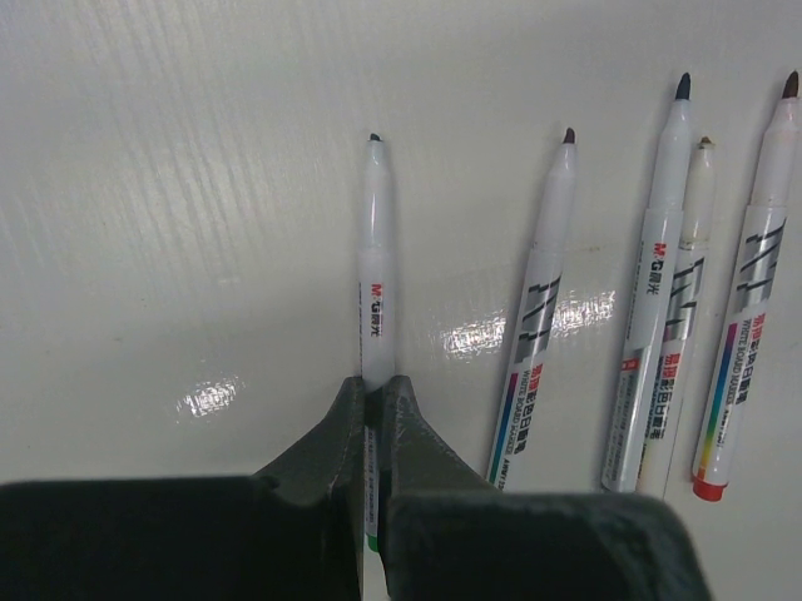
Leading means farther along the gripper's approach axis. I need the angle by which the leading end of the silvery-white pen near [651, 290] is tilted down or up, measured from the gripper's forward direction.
56 deg up
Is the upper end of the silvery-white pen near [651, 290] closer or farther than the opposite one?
closer
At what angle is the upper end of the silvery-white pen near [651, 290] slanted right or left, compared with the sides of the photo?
10 deg right
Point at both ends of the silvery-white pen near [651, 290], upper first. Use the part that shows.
[687, 73] and [616, 492]
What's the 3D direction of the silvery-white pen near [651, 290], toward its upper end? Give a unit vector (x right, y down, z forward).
(0.04, -0.97, -0.23)
